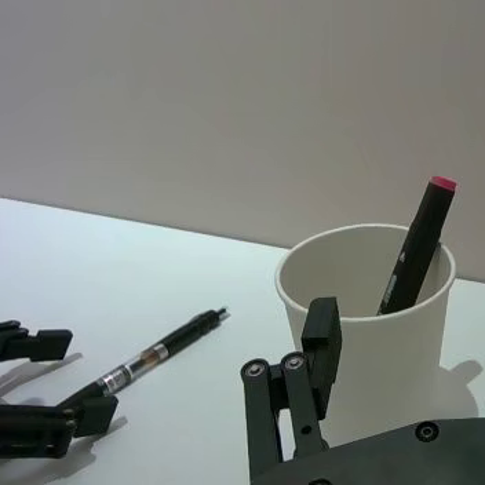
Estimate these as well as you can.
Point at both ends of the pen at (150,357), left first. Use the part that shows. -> (60,413) and (225,309)
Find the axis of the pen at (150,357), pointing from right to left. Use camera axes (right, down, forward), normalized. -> (-0.74, 0.39, -0.56)
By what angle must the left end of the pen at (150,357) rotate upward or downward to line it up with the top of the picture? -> Turn it upward by 32 degrees.
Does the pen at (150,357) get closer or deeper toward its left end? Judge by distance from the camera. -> Closer.
